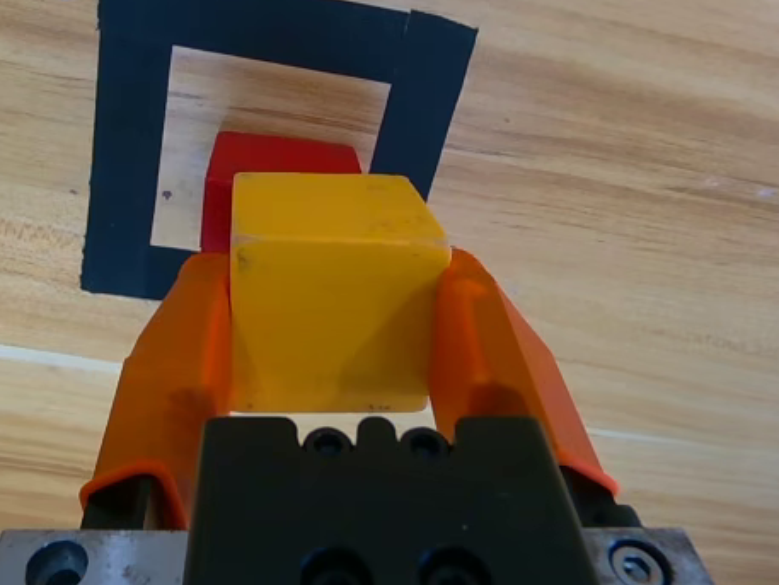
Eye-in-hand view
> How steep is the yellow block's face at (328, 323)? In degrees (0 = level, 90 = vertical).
3°
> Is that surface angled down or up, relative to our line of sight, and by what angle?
35° down
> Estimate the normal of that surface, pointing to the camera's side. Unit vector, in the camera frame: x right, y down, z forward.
[0.17, 0.54, -0.82]
